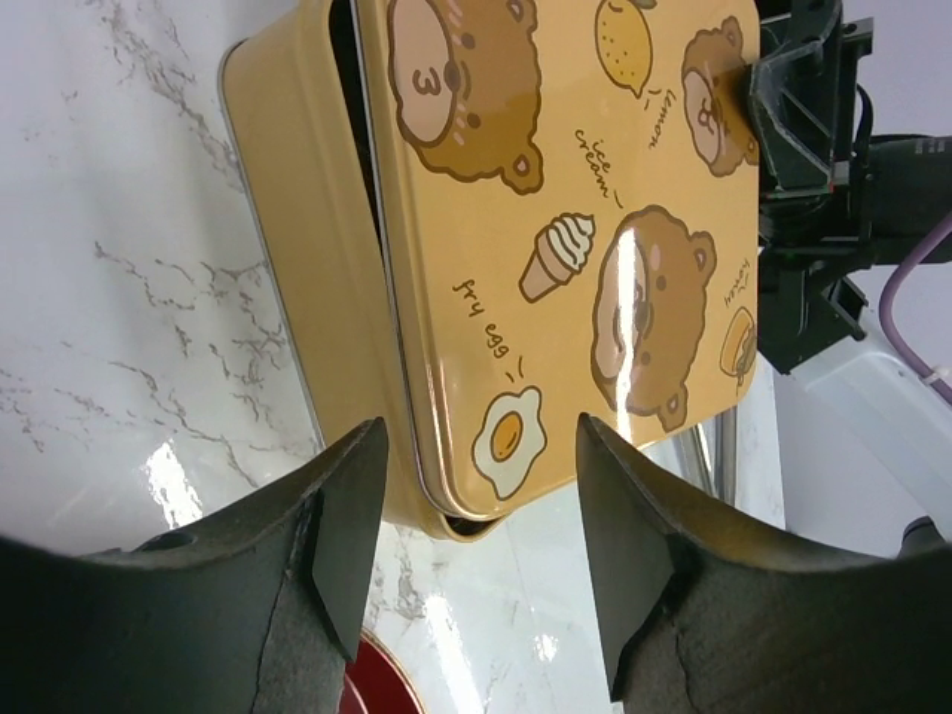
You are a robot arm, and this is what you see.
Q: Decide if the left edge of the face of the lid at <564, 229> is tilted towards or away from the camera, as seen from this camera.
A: towards the camera
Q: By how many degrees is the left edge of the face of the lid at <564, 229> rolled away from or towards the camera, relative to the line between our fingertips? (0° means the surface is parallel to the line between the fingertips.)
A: towards the camera by 36°
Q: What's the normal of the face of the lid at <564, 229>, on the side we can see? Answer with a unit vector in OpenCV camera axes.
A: (0.57, 0.13, -0.81)
